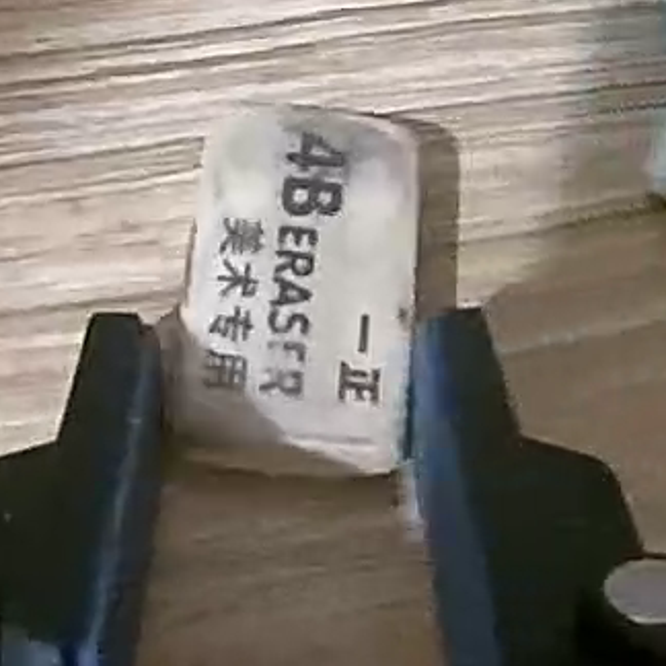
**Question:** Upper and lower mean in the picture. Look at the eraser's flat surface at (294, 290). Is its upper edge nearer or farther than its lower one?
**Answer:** Farther.

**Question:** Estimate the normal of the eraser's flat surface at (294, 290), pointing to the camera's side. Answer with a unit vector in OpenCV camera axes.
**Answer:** (0.12, -0.41, -0.91)

